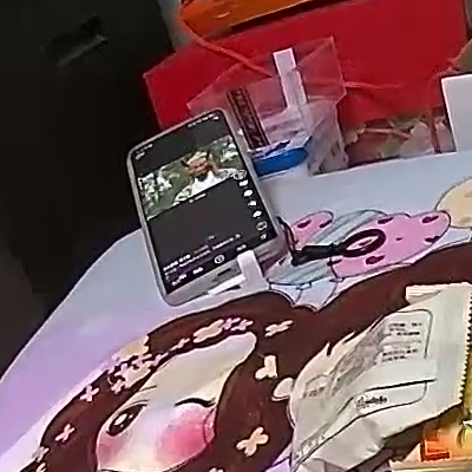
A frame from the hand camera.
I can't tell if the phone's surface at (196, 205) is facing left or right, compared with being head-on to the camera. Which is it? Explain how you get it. Normal (right, down, forward): x=-0.31, y=-0.66, z=-0.69
Result: left
